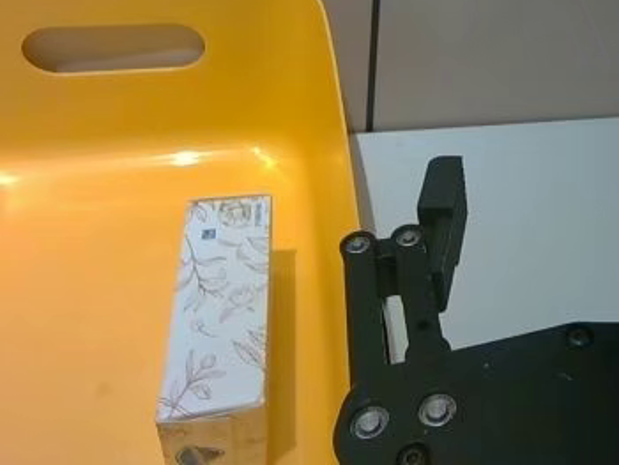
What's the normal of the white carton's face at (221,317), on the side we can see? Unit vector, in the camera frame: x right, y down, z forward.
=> (-0.04, -0.60, -0.80)
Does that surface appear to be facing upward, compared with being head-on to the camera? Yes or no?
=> Yes.
